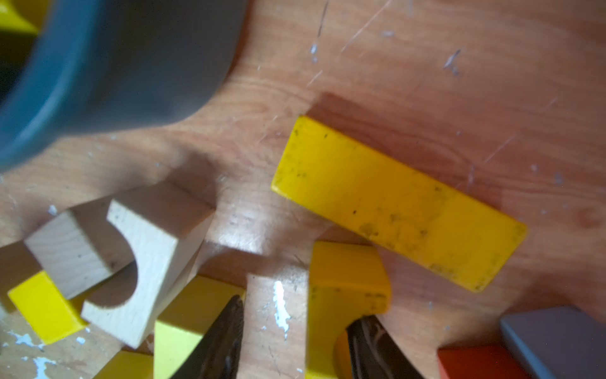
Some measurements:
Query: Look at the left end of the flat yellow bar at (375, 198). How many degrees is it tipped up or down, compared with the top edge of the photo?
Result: up by 28°
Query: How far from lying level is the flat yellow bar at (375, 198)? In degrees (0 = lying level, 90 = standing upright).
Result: 0°
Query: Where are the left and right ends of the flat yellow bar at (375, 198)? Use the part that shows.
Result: (284, 149) and (507, 267)
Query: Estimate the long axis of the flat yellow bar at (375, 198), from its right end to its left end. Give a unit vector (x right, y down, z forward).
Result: [-0.89, -0.45, 0.01]
